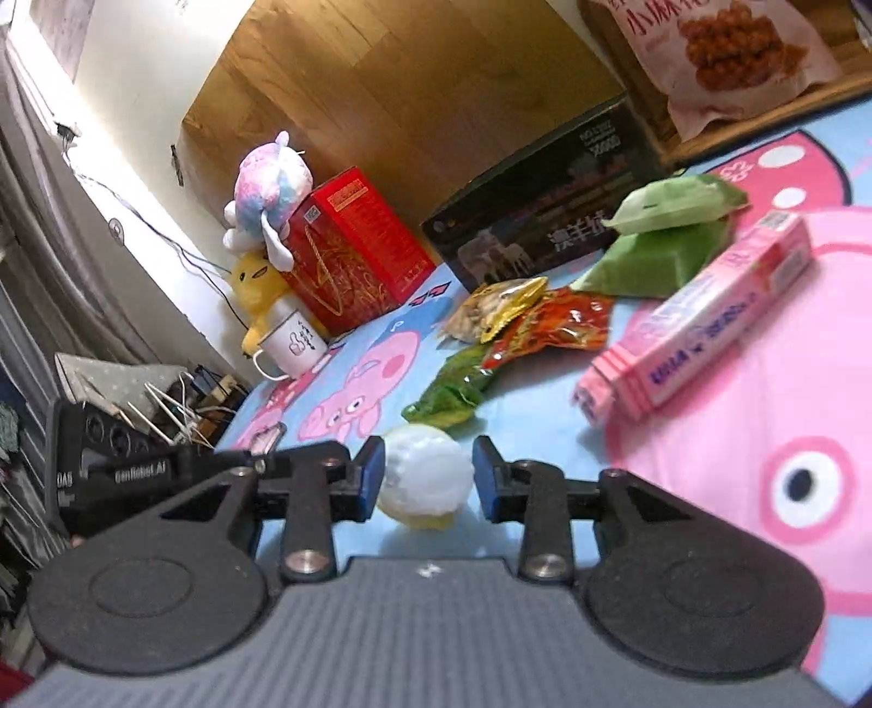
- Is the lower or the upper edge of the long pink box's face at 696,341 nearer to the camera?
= Upper.
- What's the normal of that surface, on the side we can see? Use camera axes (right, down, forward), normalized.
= [-0.03, 0.31, -0.95]
